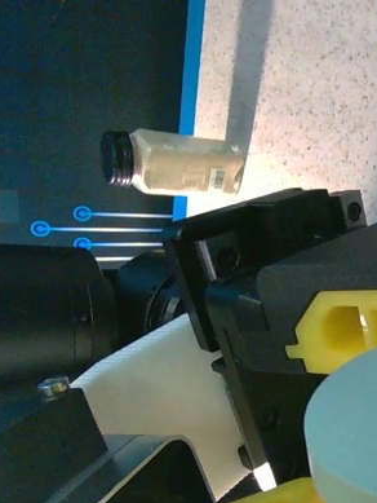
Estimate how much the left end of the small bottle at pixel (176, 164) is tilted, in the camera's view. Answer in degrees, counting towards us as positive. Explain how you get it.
Ends: left (101, 154); right (244, 173)
Axis, right to left (right, down, forward): [-0.95, 0.00, -0.31]
Result: 17

